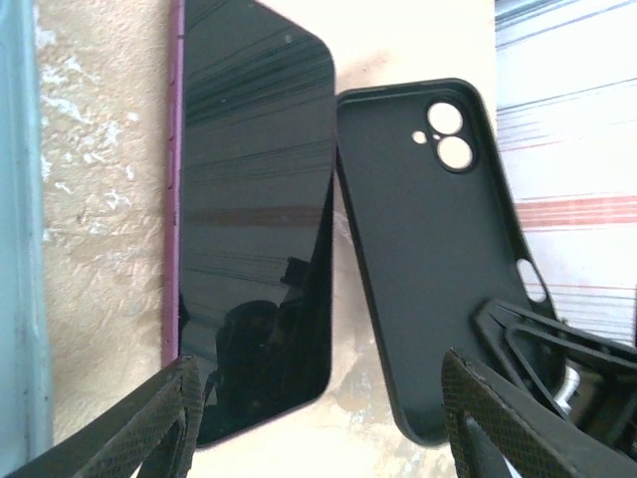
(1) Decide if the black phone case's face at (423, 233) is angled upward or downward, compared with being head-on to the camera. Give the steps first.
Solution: Normal (right, down, forward): (0.14, -0.22, -0.96)
Result: Up.
